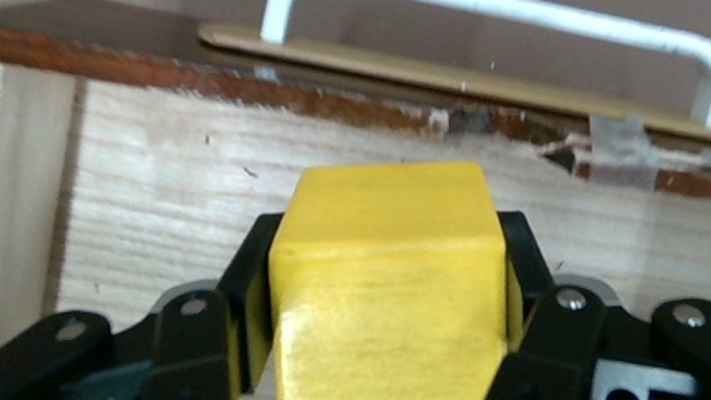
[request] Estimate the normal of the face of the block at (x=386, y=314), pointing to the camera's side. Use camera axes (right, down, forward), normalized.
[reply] [-0.05, 0.34, -0.94]
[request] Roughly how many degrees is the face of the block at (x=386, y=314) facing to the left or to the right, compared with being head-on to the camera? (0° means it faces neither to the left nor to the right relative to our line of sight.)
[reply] 0 degrees
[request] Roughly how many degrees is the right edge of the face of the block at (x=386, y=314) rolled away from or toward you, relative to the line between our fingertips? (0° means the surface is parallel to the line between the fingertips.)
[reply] 3 degrees away
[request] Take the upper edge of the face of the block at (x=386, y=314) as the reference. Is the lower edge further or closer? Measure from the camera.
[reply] Further
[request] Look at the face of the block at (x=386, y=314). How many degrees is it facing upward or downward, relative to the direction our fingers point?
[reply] 3 degrees up
